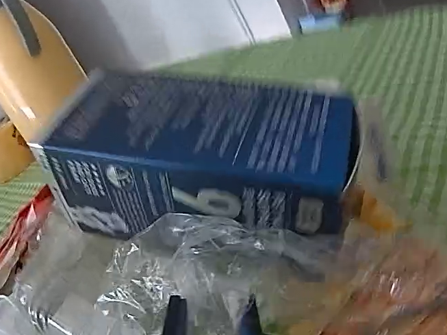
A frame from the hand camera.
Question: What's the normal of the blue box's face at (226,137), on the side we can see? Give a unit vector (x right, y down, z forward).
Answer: (-0.06, -0.69, -0.72)

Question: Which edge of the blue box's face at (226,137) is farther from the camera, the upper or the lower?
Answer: upper

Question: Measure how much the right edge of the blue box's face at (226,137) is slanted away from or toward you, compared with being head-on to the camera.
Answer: 4 degrees toward

